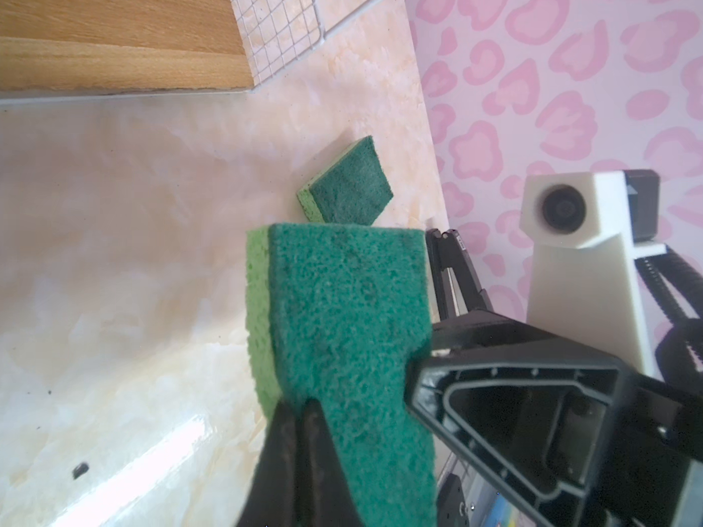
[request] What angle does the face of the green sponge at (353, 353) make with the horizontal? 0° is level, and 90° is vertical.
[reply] 13 degrees
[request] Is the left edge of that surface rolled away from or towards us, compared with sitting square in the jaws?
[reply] towards
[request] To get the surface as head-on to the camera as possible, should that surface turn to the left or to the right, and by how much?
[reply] turn it left by 43 degrees
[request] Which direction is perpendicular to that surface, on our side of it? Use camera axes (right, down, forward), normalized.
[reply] [0.68, -0.01, -0.74]
